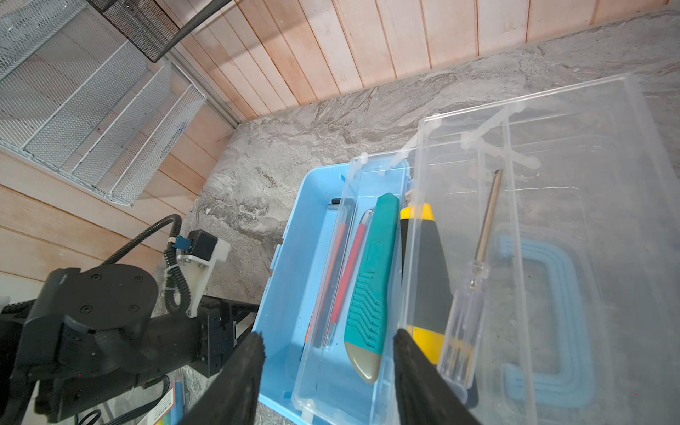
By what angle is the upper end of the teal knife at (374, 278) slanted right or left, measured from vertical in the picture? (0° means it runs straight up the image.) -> 10 degrees right
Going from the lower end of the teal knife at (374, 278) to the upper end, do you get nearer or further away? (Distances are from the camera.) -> further away
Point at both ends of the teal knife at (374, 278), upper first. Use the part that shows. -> (390, 192) and (356, 378)
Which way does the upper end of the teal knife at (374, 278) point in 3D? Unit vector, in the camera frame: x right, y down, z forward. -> (0.25, -0.85, 0.45)
